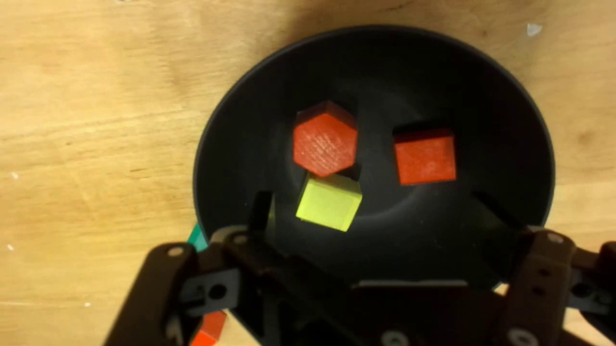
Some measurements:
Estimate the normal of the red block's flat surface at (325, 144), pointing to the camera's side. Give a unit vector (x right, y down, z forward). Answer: [-0.04, 0.41, -0.91]
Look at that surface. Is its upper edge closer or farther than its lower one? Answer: Closer.
